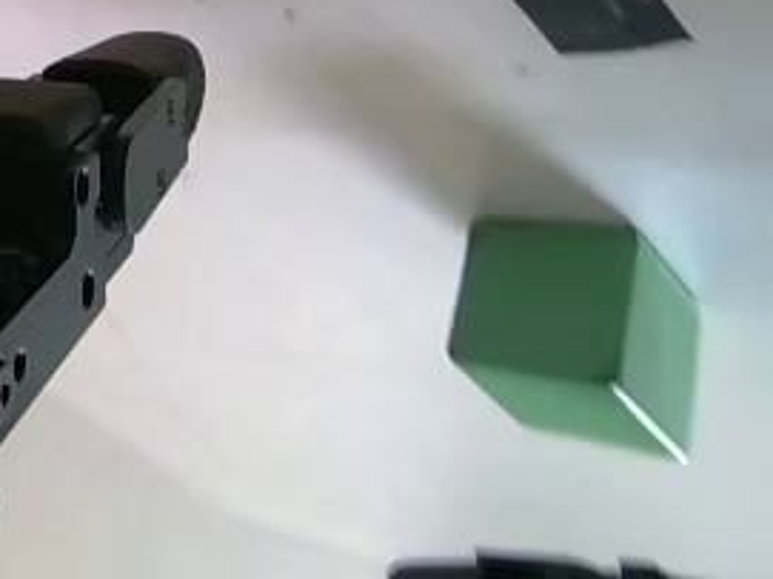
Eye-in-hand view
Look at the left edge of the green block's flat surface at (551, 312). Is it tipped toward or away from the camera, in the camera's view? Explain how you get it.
Normal (right, down, forward): [-0.37, -0.31, -0.87]
Result: away
